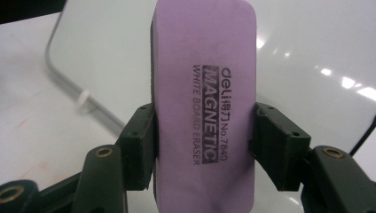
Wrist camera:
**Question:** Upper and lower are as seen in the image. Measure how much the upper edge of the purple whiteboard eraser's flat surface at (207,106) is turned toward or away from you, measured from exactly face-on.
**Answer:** Toward me by 4°.

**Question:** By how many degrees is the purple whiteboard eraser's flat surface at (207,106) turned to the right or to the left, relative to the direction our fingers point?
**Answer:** To the right by 10°.

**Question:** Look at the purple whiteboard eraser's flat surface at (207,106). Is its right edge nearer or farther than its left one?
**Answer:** Farther.

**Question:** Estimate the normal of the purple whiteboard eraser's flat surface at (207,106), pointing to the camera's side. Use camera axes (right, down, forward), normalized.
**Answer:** x=0.17, y=0.07, z=-0.98

